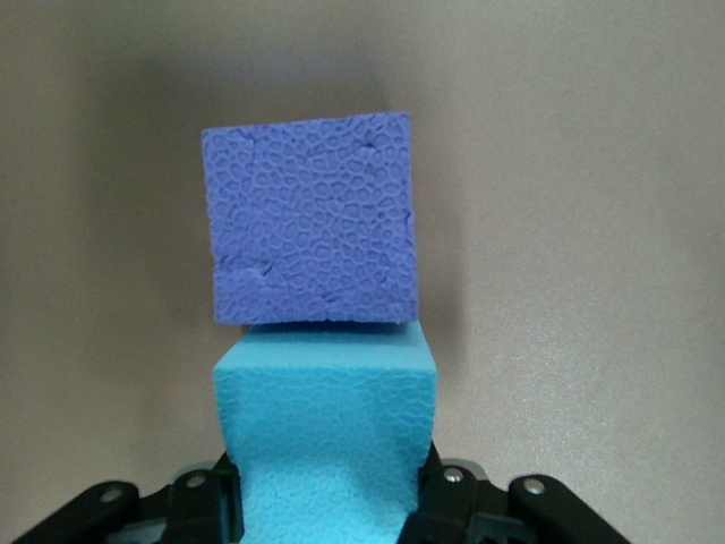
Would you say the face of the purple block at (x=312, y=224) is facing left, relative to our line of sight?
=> yes
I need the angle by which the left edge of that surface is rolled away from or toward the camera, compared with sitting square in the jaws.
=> 8 deg away from the camera
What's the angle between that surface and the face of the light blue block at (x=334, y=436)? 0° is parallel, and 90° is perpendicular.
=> 9 deg
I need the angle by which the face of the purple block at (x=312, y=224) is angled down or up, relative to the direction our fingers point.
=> 4 deg up
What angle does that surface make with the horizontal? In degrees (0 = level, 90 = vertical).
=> 2 deg
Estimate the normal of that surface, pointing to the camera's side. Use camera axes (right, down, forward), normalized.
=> x=-0.13, y=0.04, z=-0.99
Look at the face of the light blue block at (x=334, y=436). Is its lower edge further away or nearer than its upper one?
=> further away
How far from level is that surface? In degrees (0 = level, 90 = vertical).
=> 9 deg
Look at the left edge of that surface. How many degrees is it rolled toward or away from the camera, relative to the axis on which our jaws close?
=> 1 deg away from the camera
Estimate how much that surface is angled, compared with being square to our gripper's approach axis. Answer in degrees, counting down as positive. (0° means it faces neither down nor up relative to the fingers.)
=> 2
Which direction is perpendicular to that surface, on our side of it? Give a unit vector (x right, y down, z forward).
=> x=-0.02, y=0.15, z=-0.99
